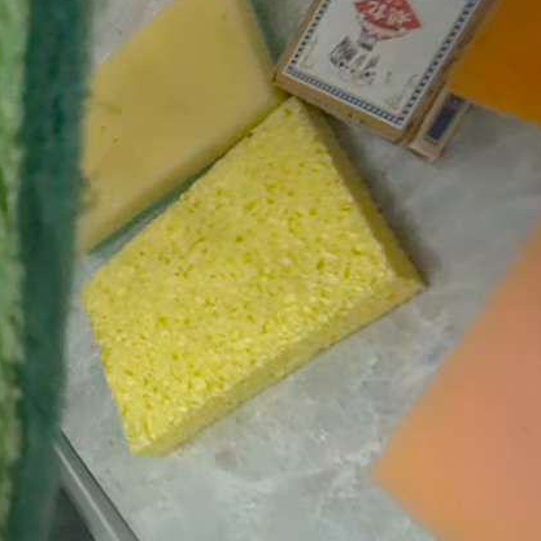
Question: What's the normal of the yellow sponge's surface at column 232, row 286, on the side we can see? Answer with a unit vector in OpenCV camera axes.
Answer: x=-0.59, y=-0.18, z=-0.79

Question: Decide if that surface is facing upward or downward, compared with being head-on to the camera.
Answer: Up

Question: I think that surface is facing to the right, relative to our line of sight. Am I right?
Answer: No

